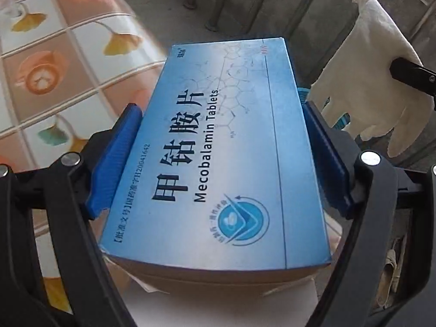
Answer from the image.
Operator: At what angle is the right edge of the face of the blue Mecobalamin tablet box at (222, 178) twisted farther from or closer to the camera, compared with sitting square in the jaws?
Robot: Closer to the camera by 7 deg
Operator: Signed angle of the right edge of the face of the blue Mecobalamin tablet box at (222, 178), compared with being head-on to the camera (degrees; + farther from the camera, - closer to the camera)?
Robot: -7
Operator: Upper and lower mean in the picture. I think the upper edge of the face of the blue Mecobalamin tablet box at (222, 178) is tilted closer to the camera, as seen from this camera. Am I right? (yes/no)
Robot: No
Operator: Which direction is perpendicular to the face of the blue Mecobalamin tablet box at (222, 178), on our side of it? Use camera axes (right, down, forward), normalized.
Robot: [-0.12, -0.58, -0.80]
